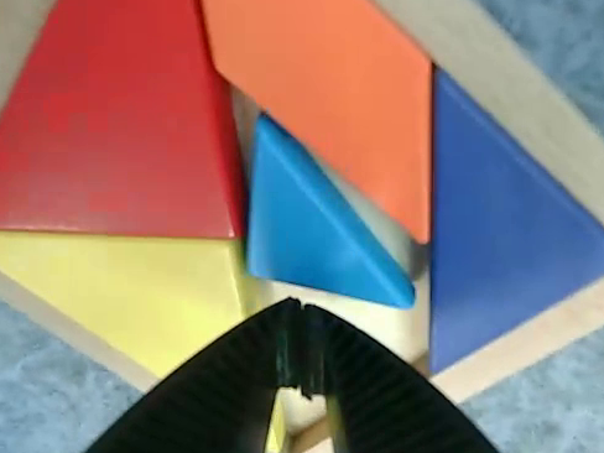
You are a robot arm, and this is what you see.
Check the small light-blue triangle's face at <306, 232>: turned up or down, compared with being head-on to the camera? Down.
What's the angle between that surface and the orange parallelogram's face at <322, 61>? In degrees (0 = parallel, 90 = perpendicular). 3 degrees.
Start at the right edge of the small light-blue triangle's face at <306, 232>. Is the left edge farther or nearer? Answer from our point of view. Farther.
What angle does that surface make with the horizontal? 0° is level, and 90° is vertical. 1 degree.
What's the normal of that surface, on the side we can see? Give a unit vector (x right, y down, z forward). (-0.23, 0.54, -0.81)
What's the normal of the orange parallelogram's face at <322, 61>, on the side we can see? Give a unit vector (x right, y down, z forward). (-0.20, 0.51, -0.83)
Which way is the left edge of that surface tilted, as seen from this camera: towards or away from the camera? Away.
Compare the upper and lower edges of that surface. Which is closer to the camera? Upper.
